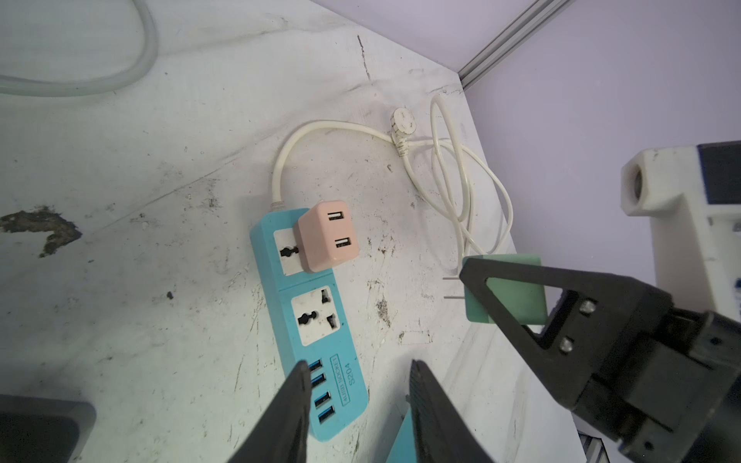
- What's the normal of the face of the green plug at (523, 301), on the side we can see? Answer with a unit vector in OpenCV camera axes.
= [-0.29, -0.08, -0.95]
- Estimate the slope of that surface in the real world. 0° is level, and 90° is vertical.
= 55°
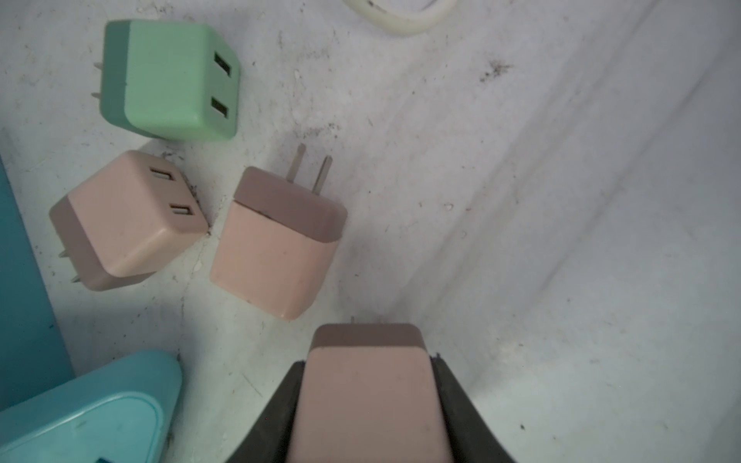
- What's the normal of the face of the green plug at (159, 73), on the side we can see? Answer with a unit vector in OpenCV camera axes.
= [-0.03, 0.07, -1.00]
